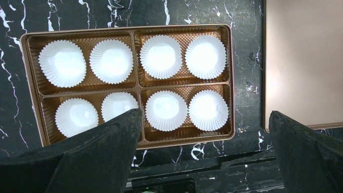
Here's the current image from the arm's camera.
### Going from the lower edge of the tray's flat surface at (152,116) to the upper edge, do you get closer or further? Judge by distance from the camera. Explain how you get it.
Normal (right, down, forward): [-0.05, 0.22, -0.97]
Result: Closer.

